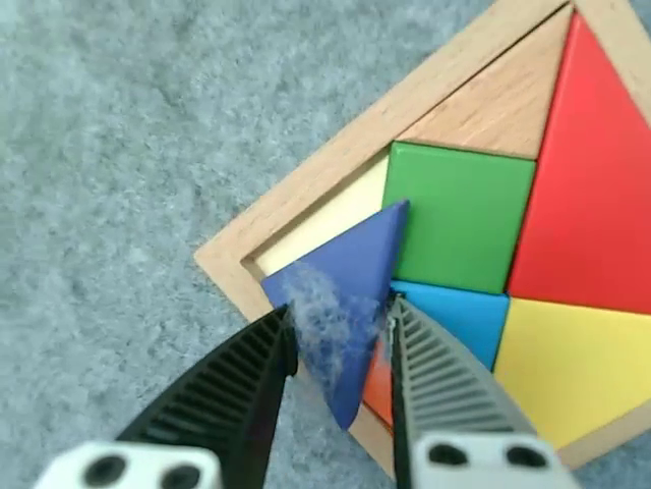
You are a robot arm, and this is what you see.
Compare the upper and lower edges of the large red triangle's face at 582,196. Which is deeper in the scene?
the lower edge

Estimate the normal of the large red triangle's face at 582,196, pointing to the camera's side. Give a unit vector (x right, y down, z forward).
[-0.07, 0.28, -0.96]

